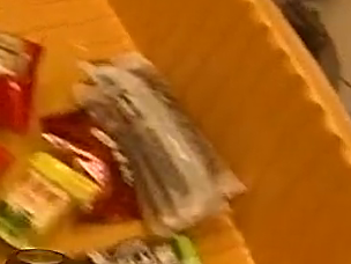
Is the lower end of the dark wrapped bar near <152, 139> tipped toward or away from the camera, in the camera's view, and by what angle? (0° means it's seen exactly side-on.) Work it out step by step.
Ends: lower <201, 225>; upper <99, 55>
Axis, upper to lower (right, down, forward): x=0.54, y=0.76, z=-0.35
Result: 21° toward the camera.
